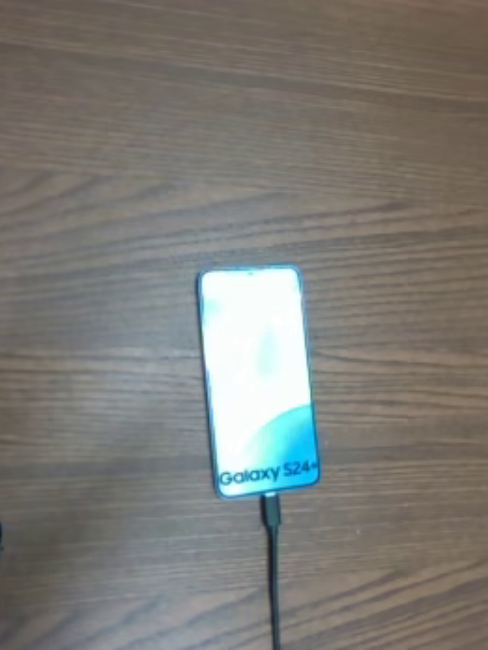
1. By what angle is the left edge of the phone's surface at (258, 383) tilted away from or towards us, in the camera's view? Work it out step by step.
Normal (right, down, forward): (0.22, -0.11, -0.97)
Result: towards by 14 degrees
